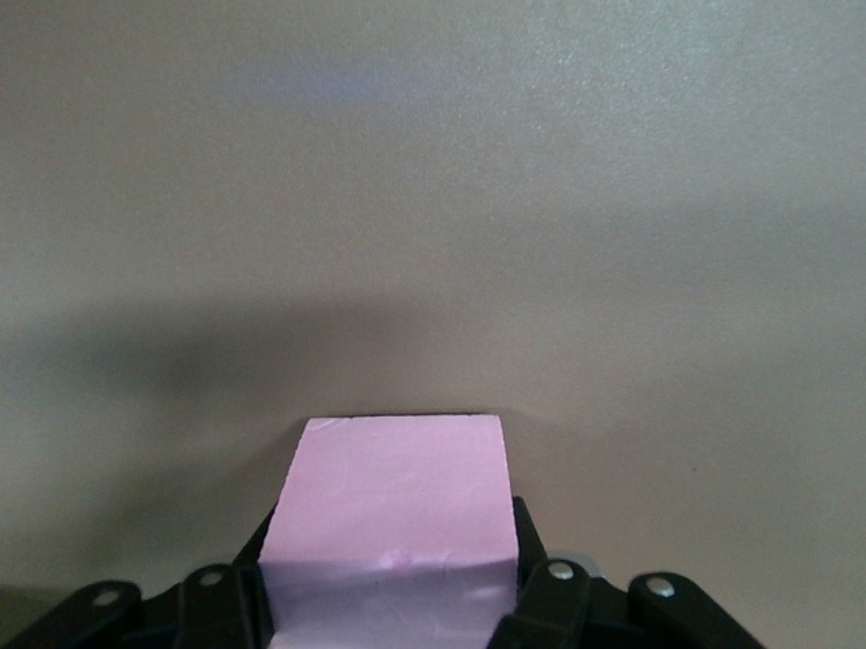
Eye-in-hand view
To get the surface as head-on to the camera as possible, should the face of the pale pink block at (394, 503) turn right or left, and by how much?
turn it 5 degrees right

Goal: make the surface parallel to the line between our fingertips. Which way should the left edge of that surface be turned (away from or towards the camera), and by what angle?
0 degrees

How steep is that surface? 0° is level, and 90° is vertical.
82 degrees

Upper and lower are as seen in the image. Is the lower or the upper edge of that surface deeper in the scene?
upper

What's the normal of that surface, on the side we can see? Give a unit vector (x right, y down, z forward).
x=-0.01, y=-0.93, z=-0.37

